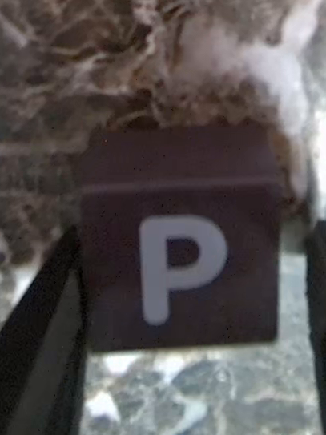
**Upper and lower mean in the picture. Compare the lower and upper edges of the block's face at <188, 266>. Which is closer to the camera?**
Upper

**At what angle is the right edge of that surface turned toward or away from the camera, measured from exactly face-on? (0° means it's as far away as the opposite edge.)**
Toward by 1°

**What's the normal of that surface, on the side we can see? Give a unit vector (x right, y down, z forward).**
(-0.06, 0.61, -0.79)

